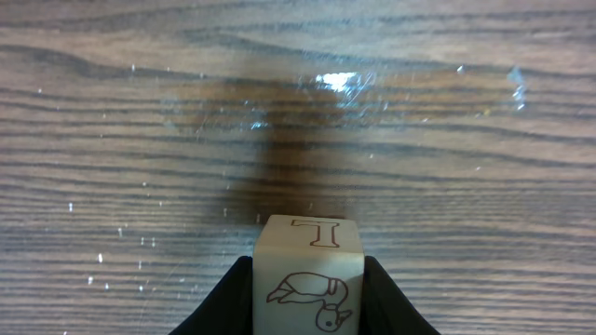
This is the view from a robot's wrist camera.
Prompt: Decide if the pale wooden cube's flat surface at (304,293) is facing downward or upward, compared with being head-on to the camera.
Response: Down.

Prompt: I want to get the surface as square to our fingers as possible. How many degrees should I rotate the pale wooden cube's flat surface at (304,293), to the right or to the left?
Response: Turn it 1° right.

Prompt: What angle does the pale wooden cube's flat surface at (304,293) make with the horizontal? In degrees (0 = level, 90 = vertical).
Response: 6°.

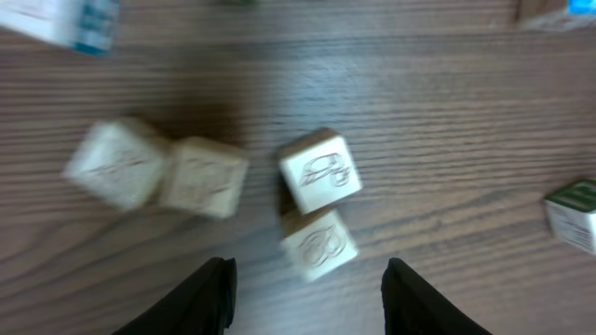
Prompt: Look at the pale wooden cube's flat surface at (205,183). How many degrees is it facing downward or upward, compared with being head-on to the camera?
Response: 14° down.

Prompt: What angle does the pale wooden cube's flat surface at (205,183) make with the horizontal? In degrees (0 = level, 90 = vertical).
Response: 2°.

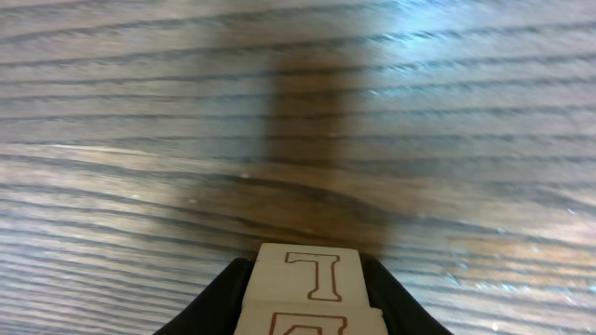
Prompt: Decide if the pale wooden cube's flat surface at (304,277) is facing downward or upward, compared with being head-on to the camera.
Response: Up.

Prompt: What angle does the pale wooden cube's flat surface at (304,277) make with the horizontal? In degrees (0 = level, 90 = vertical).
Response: 86°.

